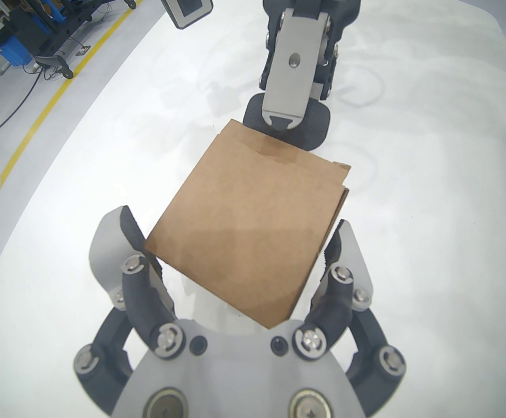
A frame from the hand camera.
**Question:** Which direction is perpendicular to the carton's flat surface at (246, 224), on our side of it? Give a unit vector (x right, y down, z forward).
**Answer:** [-0.01, -0.35, -0.94]

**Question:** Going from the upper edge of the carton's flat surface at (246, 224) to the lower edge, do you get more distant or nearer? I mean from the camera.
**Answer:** Nearer.

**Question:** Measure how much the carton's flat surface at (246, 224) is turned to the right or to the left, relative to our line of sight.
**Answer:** 2° left.

